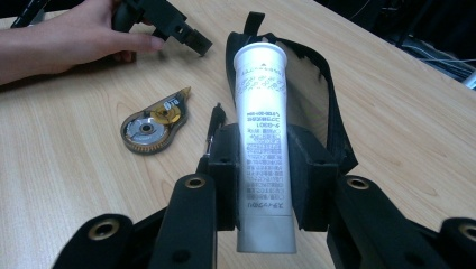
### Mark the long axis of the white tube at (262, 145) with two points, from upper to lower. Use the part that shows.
(260, 42) and (264, 252)

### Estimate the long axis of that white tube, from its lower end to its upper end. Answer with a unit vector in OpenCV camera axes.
(0.02, -0.94, 0.35)

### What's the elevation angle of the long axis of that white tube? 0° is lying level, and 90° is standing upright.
20 degrees

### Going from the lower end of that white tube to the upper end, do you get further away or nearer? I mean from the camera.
Further away

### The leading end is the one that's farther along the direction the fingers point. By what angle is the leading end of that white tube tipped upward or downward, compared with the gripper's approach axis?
Up by 52 degrees

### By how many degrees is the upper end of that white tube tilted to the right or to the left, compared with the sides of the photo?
Left by 1 degree

